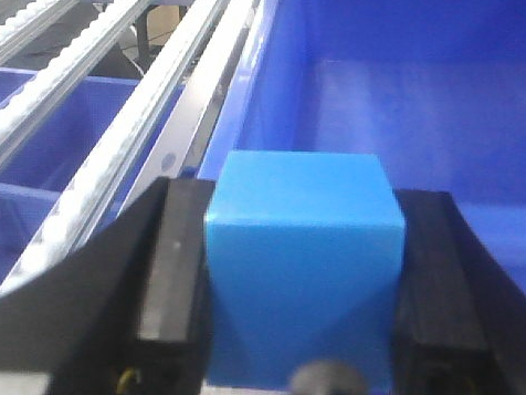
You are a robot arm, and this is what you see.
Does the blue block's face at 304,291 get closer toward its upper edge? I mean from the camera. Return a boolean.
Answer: true
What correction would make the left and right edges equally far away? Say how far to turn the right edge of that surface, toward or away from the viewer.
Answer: 0°
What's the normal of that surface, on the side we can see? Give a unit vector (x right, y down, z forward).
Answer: [-0.06, 0.54, -0.84]
